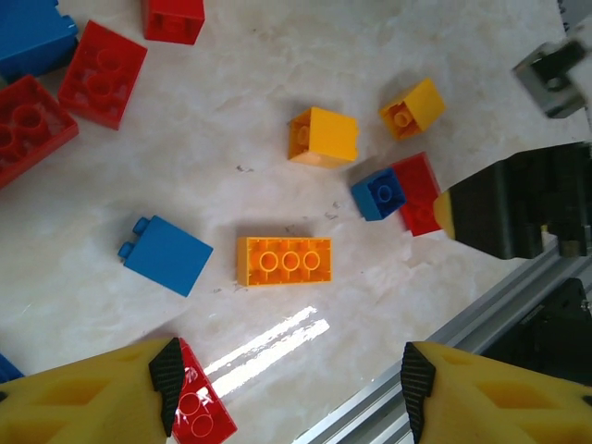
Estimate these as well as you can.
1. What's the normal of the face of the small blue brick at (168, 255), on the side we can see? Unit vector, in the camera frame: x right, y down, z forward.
(0.47, -0.05, -0.88)
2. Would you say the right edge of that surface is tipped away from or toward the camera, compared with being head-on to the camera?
away from the camera
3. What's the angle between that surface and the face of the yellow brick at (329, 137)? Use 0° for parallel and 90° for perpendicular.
1°
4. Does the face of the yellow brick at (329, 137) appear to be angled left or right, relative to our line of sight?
right
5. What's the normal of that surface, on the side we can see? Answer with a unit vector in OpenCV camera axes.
(0.47, -0.04, -0.88)
